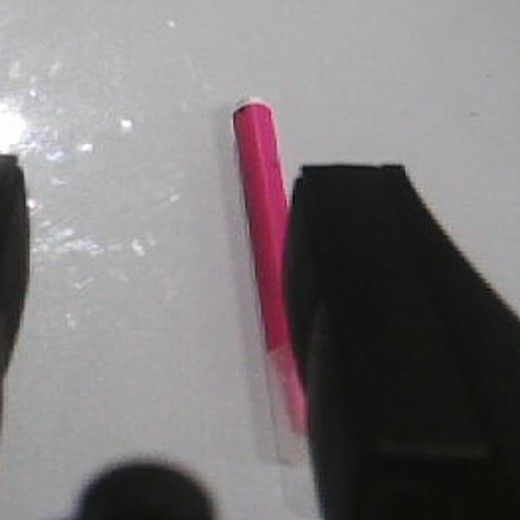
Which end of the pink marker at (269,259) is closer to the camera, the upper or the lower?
lower

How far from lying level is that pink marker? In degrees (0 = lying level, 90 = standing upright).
9 degrees

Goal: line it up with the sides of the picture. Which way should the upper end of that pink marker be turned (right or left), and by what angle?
turn it right by 6 degrees

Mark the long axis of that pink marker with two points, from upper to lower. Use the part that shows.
(253,99) and (287,435)

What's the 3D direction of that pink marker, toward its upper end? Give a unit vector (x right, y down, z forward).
x=-0.08, y=-0.97, z=0.21

